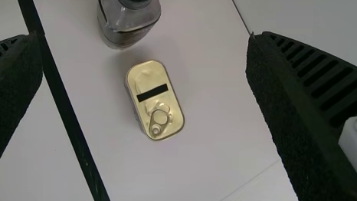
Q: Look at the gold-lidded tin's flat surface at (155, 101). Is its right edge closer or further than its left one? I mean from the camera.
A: Further
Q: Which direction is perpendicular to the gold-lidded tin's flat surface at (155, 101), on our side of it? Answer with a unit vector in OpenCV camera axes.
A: [0.27, -0.06, -0.96]
